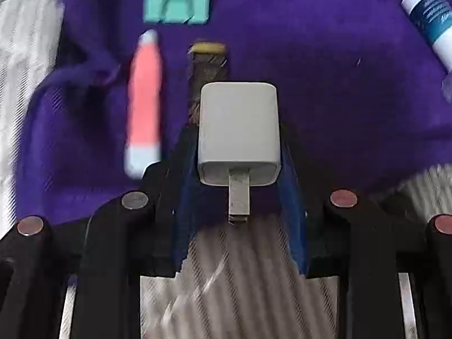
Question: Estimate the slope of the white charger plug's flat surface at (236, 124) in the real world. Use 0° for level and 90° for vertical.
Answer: 12°

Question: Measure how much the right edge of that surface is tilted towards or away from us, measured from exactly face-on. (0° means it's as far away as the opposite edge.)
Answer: 1° towards

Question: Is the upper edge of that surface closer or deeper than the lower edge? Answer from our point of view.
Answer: deeper

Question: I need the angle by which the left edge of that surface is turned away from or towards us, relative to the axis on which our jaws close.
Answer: 2° away

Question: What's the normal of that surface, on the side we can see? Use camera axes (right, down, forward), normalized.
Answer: x=-0.05, y=-0.19, z=-0.98

